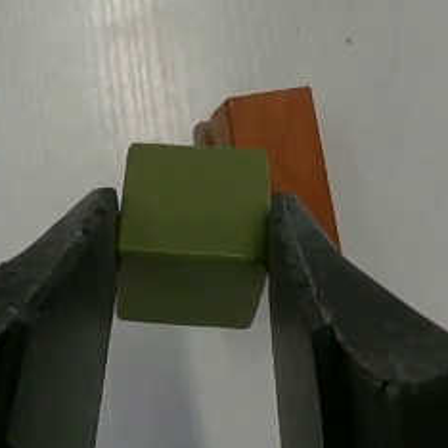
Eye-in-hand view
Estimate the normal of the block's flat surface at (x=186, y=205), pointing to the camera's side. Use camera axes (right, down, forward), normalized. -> x=0.12, y=-0.52, z=-0.84
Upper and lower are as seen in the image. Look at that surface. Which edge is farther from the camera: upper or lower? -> the upper edge
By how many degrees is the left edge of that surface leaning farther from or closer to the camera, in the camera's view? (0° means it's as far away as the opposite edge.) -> 5° closer to the camera
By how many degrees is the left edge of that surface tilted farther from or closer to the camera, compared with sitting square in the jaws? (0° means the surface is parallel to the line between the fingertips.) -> 7° closer to the camera
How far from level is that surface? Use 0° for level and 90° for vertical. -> 32°
